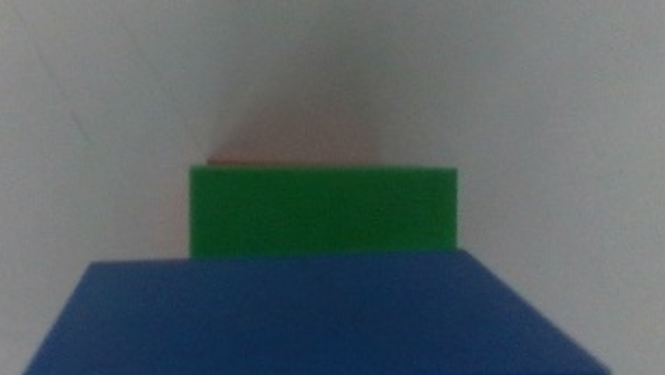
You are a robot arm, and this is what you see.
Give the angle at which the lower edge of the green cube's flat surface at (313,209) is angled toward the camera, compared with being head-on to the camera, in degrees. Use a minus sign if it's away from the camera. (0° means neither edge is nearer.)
-6
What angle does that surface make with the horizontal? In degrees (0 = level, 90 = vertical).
4°
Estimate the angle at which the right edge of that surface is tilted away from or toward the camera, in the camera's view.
2° away
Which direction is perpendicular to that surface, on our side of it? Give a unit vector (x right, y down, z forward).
(0.06, 0.09, -0.99)
